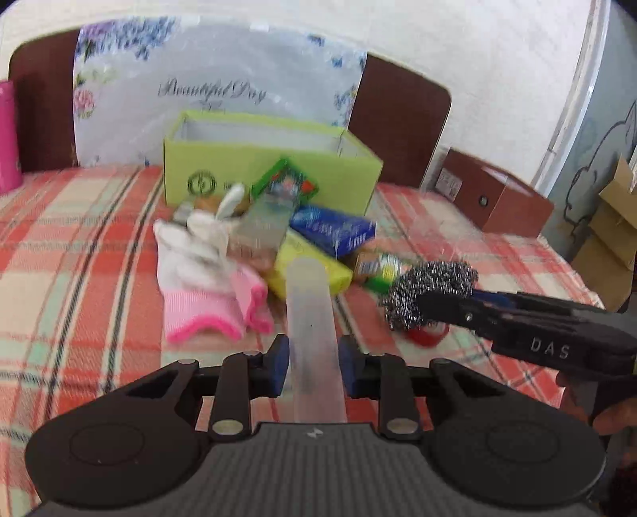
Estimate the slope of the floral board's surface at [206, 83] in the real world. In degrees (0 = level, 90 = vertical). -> 88 degrees
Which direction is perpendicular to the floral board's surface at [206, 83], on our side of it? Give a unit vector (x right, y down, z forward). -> x=0.29, y=0.63, z=-0.72
